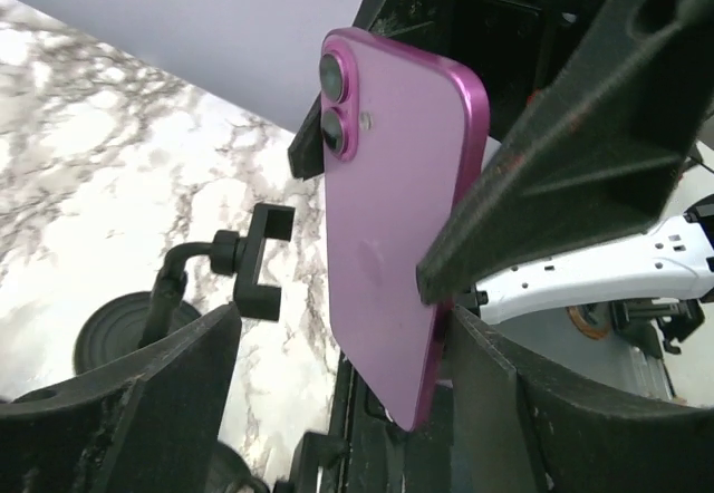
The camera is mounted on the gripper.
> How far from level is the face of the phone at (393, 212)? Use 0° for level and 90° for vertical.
78 deg
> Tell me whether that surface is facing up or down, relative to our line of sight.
down
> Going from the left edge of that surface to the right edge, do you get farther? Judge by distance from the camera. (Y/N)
N
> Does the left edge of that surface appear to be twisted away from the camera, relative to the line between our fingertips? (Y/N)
Y
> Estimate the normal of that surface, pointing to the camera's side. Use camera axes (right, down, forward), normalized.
(-0.85, 0.30, -0.44)
